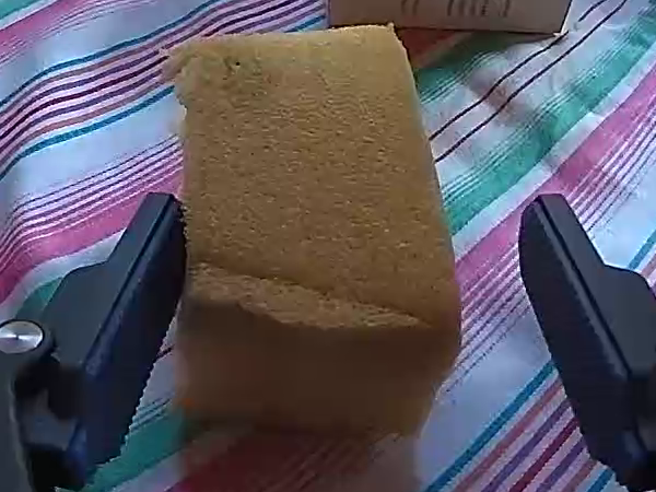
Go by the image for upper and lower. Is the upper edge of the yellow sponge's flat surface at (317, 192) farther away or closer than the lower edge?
Farther away.

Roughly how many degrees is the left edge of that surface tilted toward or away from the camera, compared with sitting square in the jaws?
5° toward.

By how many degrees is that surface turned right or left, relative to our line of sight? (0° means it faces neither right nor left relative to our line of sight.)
3° right.

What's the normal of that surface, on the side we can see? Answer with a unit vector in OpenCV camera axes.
x=0.06, y=-0.34, z=-0.94

